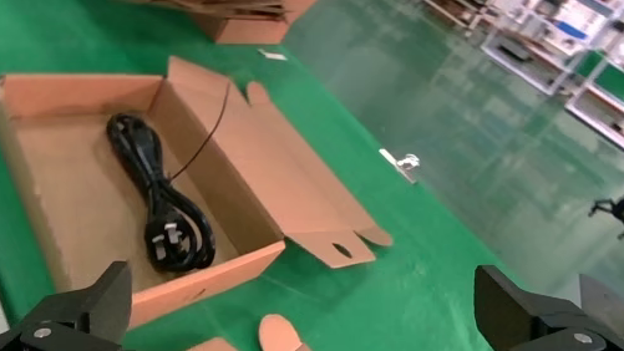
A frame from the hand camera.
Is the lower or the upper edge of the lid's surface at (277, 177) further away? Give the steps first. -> Normal (right, down, forward): [0.66, -0.70, -0.28]
Result: Upper.
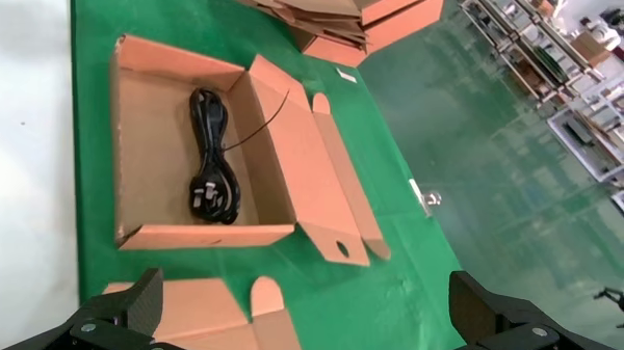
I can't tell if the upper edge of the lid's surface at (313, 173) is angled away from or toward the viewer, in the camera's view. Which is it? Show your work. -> Normal (right, down, forward): [0.80, -0.47, -0.37]
Result: Away.
